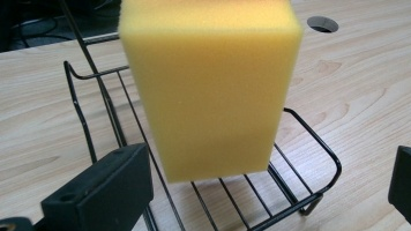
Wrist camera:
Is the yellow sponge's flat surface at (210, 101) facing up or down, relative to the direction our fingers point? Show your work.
Normal (right, down, forward): [0.02, 0.70, -0.71]
Fingers: [0.15, -0.21, 0.97]
Result: Down

